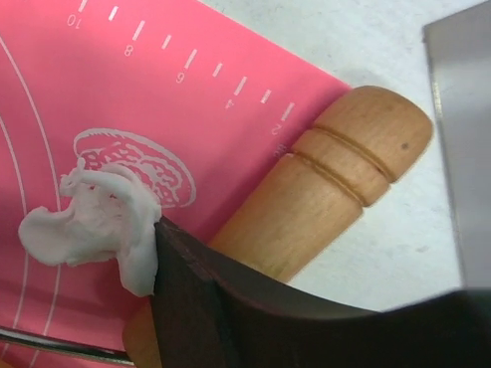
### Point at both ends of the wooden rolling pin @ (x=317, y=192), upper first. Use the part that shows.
(x=404, y=98) and (x=241, y=274)

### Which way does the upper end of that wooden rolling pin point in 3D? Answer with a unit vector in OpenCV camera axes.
(0.64, -0.77, 0.03)

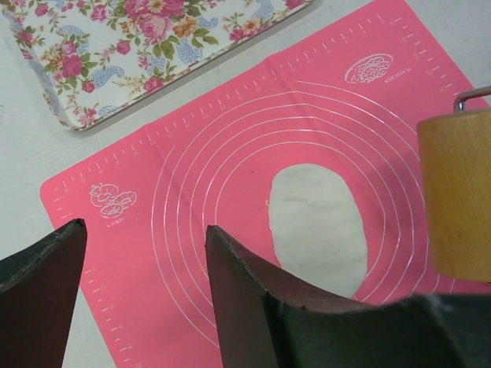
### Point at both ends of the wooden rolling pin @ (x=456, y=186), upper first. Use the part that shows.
(x=448, y=94) and (x=465, y=279)

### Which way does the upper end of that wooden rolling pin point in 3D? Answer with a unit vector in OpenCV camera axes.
(-0.13, -0.99, -0.10)

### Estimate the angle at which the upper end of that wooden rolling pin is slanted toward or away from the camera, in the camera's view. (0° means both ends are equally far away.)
toward by 9 degrees

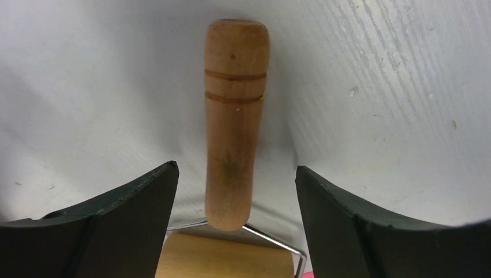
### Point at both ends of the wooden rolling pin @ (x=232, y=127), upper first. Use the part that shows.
(x=236, y=20) and (x=228, y=230)

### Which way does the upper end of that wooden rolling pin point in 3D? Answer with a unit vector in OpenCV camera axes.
(0.06, -0.88, -0.47)

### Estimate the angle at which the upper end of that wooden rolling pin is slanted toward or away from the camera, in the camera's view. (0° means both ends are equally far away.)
toward by 30 degrees

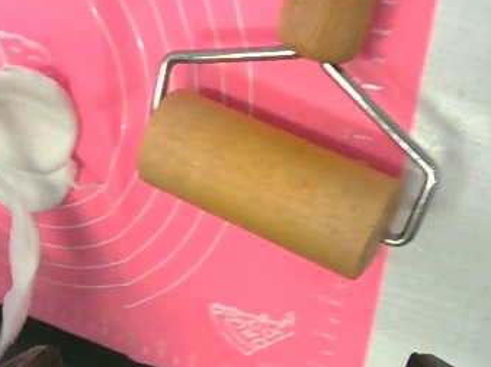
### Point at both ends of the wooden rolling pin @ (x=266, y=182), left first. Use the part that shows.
(x=148, y=125) and (x=383, y=239)

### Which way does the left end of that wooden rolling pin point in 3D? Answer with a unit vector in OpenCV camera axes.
(-0.86, -0.41, 0.30)

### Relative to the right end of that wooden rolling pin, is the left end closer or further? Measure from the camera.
further

